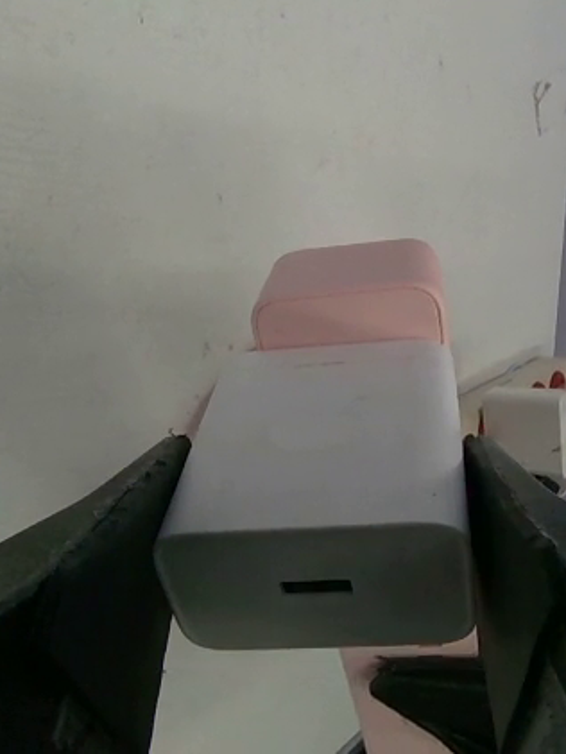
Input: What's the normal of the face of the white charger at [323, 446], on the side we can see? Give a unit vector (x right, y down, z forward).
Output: x=-0.16, y=-0.83, z=-0.54
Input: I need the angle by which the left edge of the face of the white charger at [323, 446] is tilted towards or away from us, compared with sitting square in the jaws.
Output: 6° away
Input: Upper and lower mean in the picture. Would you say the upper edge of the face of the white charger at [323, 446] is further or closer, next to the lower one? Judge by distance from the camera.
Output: further
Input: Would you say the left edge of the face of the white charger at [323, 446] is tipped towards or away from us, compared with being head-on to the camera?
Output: away
